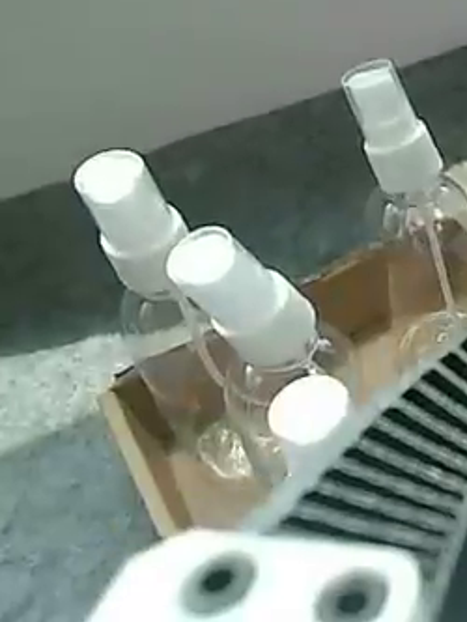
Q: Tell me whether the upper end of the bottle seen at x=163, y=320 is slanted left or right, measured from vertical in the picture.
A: left
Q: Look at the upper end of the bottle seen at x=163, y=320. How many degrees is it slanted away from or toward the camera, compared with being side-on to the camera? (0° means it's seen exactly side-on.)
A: toward by 52°
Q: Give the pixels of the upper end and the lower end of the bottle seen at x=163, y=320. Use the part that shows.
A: x=108, y=150 and x=218, y=489
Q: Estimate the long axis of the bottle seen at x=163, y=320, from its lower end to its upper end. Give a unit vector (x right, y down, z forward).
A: [-0.15, -0.62, -0.77]
